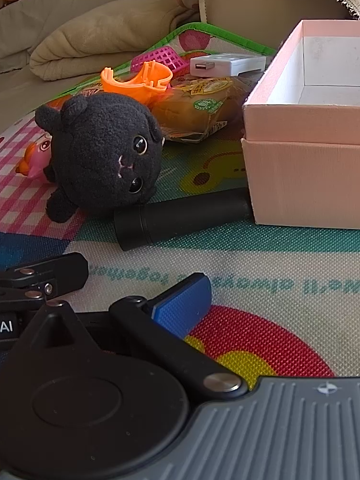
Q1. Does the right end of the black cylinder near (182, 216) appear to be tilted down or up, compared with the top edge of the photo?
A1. Up

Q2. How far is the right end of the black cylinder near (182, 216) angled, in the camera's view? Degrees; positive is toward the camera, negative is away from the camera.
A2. 4

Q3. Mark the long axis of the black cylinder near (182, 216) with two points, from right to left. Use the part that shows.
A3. (251, 201) and (114, 232)

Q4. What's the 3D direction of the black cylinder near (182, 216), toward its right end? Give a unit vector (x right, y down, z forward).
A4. (0.97, -0.23, -0.09)

